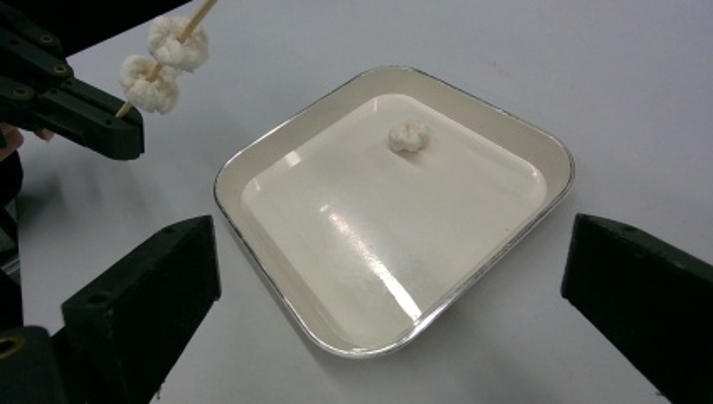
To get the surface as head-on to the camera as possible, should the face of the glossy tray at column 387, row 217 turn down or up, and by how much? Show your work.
Normal (right, down, forward): x=-0.21, y=-0.61, z=-0.77
Result: turn it 36° down

